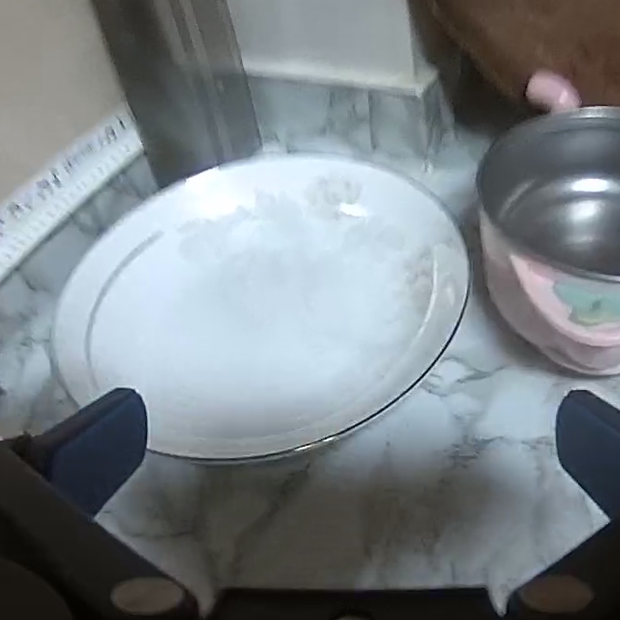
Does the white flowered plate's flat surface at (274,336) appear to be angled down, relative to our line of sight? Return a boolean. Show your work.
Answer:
Normal (right, down, forward): x=-0.19, y=-0.69, z=-0.70
Result: false
